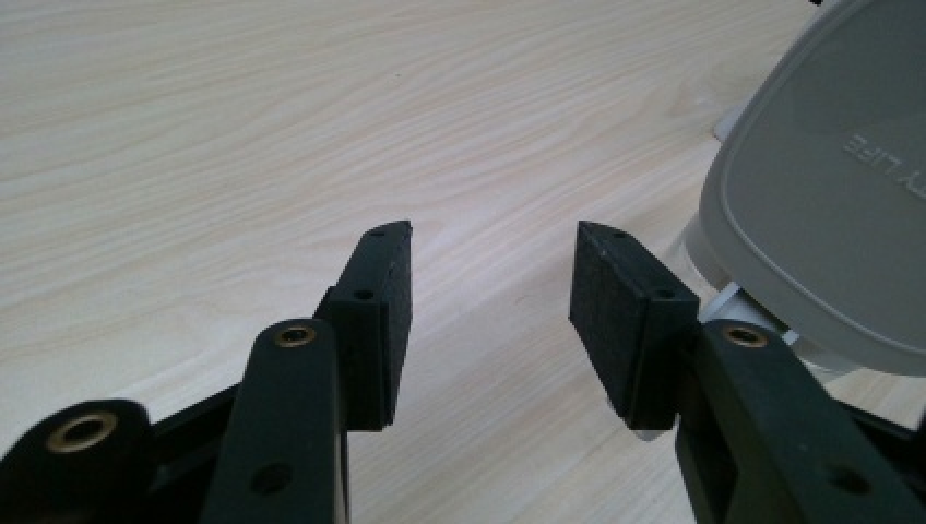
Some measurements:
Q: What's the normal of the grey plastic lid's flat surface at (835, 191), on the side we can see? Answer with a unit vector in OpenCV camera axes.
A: (-0.76, 0.46, -0.46)
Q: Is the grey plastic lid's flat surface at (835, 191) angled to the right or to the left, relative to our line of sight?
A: left
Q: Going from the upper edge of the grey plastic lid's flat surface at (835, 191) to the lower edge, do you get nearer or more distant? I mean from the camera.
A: more distant
